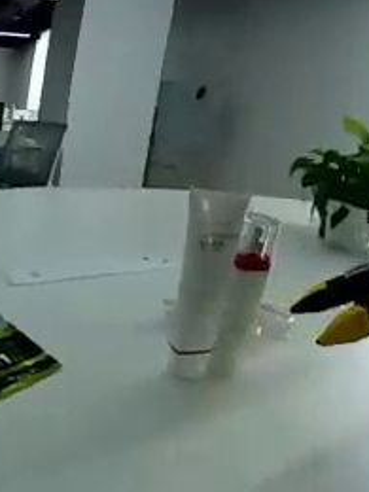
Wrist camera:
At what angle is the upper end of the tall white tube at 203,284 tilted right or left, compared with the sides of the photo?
12 deg right
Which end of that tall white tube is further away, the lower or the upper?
lower
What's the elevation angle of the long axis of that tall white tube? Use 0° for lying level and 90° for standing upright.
88 deg
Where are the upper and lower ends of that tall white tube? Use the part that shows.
223,190 and 181,378
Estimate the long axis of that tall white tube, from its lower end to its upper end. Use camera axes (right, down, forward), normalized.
x=0.18, y=-0.94, z=-0.28
